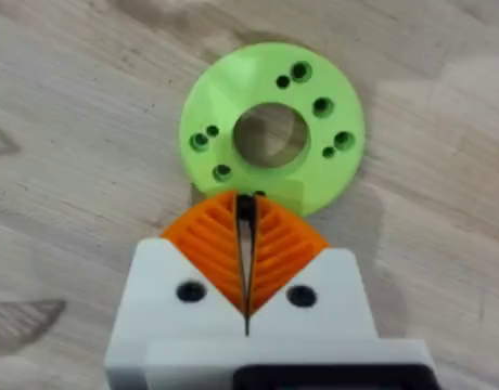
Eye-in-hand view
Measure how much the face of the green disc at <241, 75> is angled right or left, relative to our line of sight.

0 degrees

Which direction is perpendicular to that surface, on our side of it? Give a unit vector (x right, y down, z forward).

(0.02, 0.37, -0.93)

